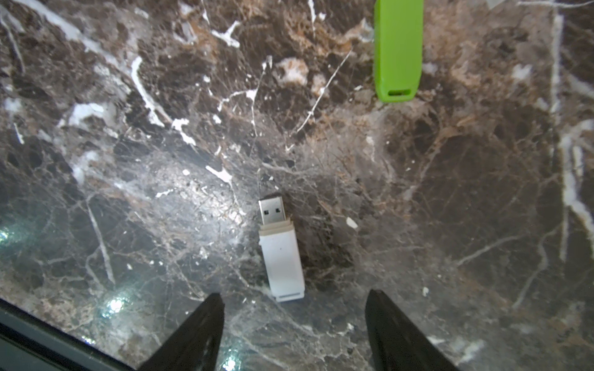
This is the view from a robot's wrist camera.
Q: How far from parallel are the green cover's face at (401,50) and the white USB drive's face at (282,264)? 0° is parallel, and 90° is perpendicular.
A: 2°
